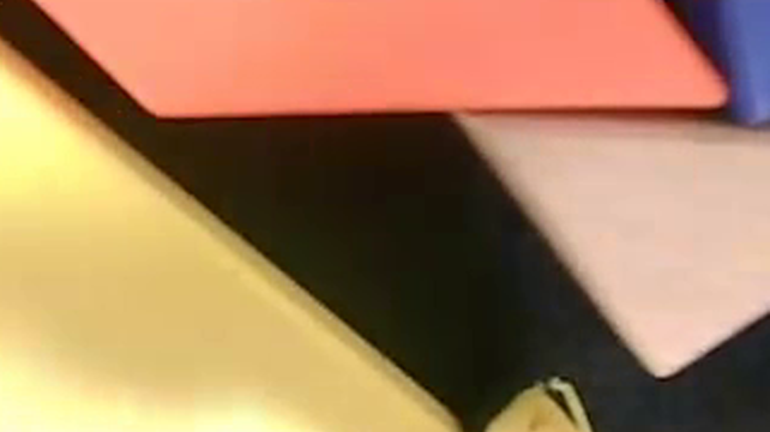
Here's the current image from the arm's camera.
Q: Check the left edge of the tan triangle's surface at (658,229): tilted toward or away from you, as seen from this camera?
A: Toward.
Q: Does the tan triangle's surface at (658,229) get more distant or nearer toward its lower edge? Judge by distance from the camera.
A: More distant.
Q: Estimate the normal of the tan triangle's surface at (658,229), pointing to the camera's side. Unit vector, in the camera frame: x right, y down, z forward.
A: [0.23, 0.44, -0.87]
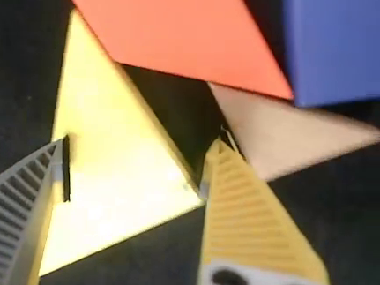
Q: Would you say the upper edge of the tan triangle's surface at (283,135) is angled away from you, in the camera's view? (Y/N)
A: N
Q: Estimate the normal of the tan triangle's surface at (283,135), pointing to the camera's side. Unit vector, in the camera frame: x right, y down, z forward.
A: [0.02, 0.48, -0.88]
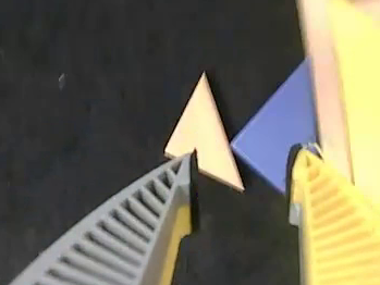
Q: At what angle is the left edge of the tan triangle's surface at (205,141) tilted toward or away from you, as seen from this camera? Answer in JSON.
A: {"direction": "away", "degrees": 8}
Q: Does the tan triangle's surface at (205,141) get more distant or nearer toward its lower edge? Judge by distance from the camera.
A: More distant.
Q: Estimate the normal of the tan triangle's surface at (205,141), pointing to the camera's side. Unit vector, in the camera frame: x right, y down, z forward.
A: [-0.17, 0.14, -0.97]
